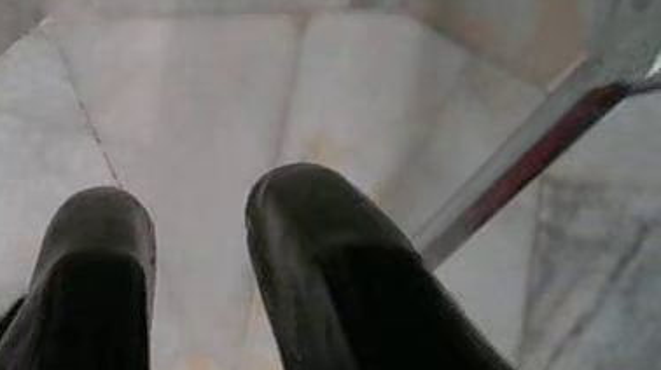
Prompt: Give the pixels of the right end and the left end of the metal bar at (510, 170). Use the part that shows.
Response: (614, 70) and (418, 258)

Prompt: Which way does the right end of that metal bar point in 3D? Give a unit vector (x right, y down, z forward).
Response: (0.37, -0.56, -0.74)

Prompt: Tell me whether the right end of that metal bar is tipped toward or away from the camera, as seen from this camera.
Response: Toward the camera.

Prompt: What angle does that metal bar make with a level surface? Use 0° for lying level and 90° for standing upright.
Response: 56°.

